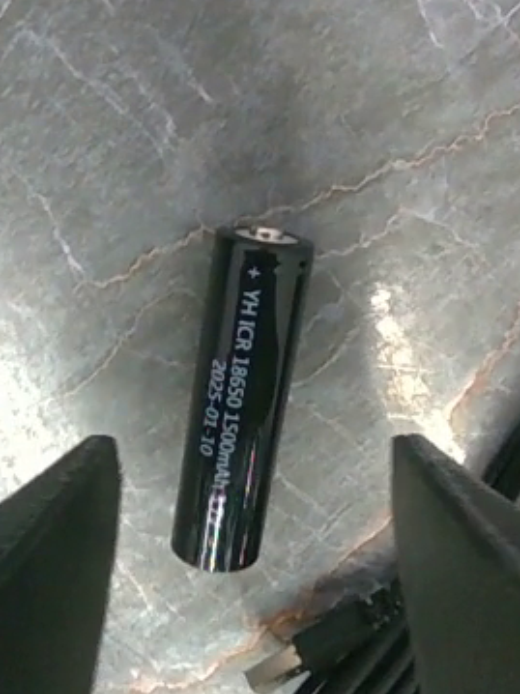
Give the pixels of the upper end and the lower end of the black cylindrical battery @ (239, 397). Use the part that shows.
(270, 228) and (207, 570)
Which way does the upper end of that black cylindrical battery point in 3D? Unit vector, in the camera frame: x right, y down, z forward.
x=0.17, y=-0.93, z=-0.34
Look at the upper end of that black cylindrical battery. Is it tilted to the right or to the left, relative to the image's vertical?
To the right.
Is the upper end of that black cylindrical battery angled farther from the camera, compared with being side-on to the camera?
No.
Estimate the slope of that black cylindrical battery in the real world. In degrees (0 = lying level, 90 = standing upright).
2 degrees.
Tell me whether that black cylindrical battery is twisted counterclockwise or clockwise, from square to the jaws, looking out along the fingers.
Clockwise.
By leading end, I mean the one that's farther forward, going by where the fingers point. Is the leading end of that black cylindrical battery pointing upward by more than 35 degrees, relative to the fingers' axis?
Yes.
